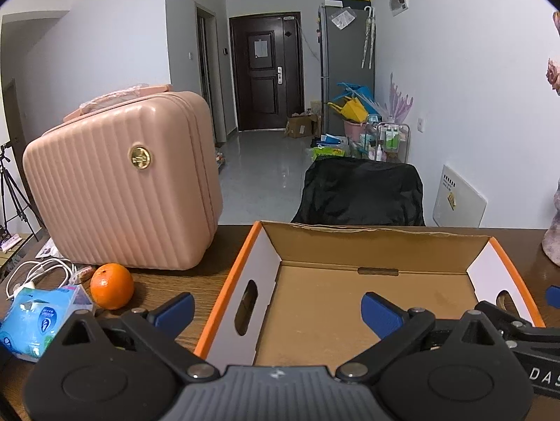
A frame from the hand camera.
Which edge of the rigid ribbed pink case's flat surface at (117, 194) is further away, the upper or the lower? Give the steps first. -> Normal (right, down, forward): x=-0.04, y=0.49, z=-0.87
Result: The lower edge.
